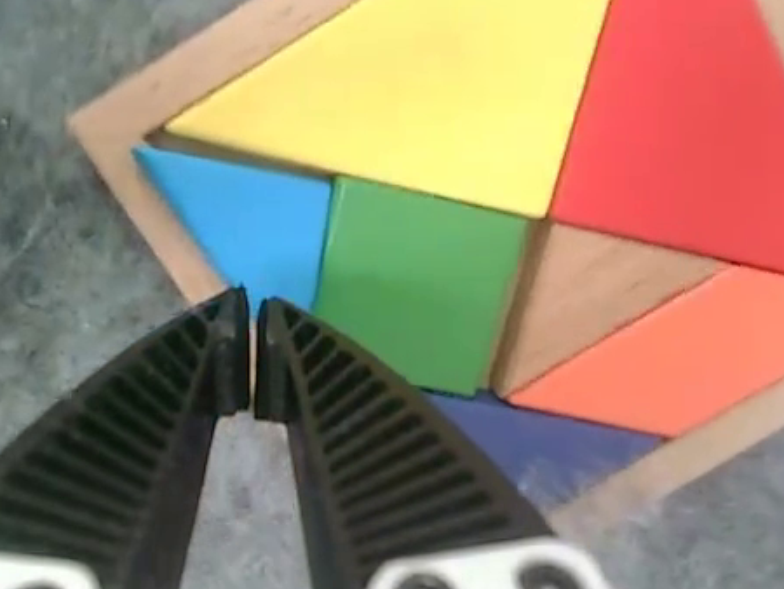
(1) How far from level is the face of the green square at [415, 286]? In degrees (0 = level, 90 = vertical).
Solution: 3 deg
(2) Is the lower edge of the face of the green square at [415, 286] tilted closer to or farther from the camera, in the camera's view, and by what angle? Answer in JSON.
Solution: {"direction": "farther", "degrees": 18}
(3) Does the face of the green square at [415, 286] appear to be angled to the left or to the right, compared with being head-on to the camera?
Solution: right
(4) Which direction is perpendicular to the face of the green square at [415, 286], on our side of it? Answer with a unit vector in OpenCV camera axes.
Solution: x=0.17, y=0.32, z=-0.93
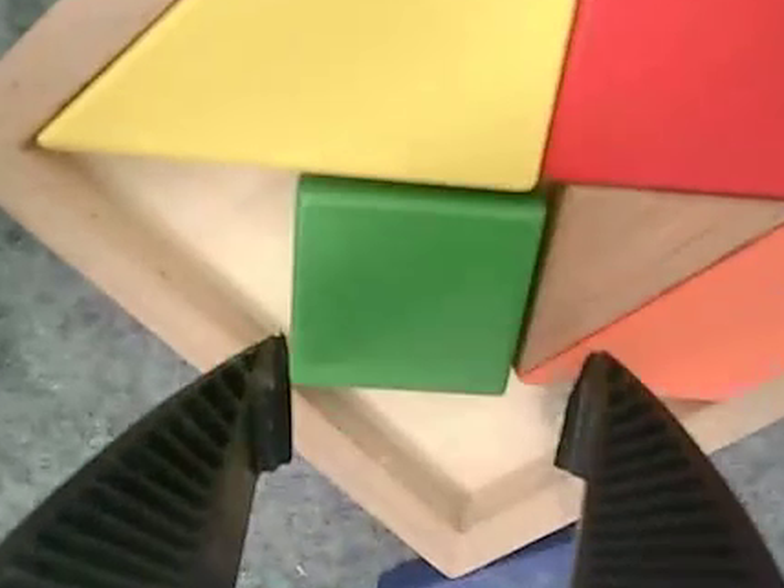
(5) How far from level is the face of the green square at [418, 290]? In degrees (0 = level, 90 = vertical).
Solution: 5 deg
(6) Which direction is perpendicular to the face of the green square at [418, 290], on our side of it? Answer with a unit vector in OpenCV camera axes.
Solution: x=0.03, y=0.55, z=-0.83
